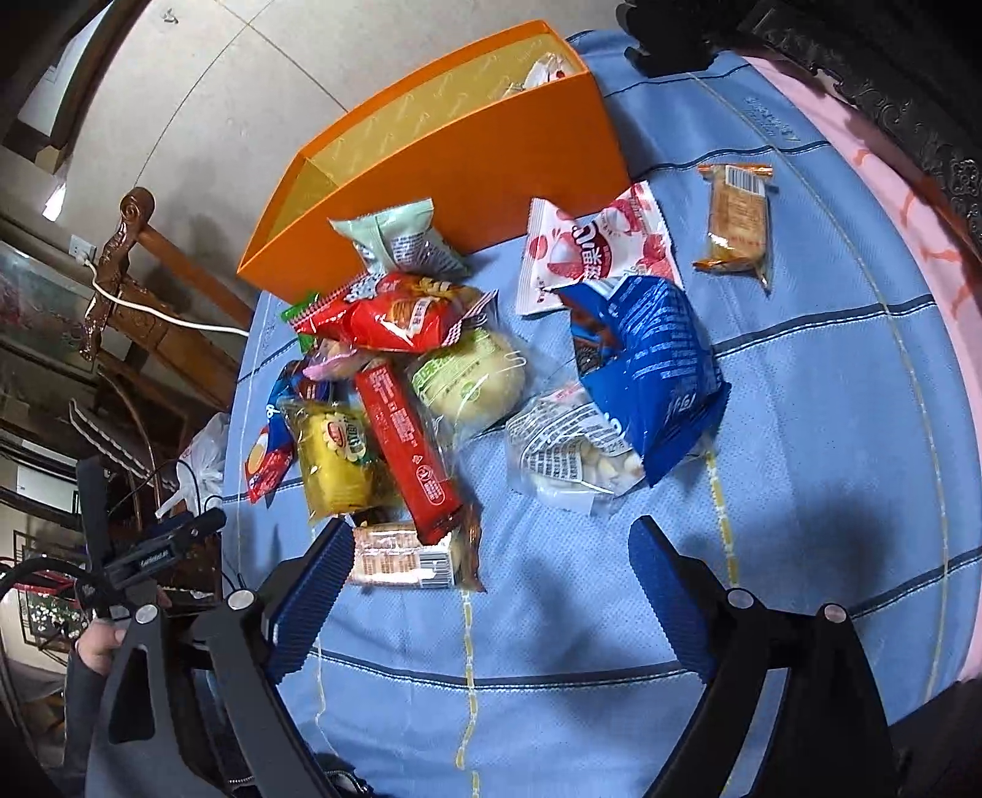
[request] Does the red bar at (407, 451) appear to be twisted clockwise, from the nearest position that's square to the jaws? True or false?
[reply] False.
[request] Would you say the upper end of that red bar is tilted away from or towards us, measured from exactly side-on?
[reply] Away from us.
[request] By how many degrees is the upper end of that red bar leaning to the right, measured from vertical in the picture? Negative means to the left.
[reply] -25
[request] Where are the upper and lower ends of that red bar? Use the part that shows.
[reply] (369, 364) and (448, 536)
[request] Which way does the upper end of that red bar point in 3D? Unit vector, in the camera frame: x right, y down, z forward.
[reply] x=-0.47, y=-0.79, z=0.39
